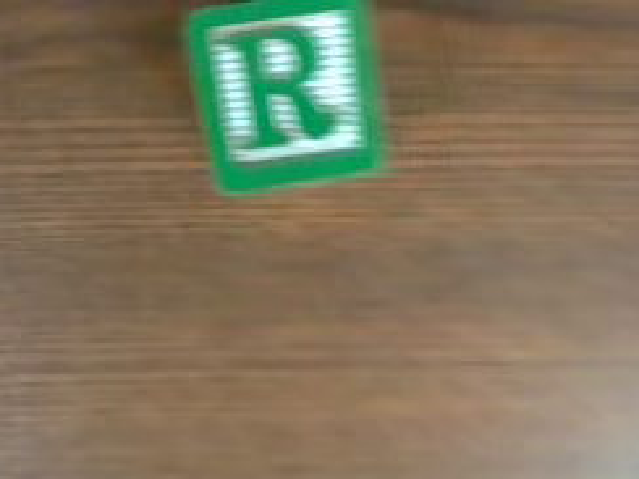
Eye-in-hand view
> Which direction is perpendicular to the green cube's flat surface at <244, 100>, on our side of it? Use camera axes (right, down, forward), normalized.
[0.09, 0.21, -0.97]
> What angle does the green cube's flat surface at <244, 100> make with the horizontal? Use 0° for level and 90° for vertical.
8°.
